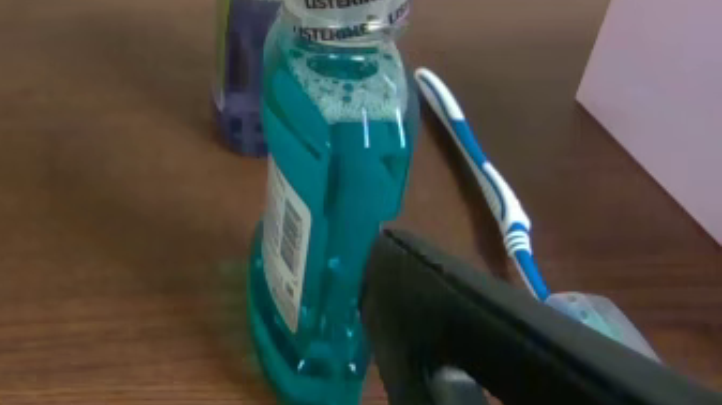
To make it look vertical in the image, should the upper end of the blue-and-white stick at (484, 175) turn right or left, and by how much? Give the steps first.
Ends: upper (425, 66); lower (553, 299)
Result: turn it 29° right
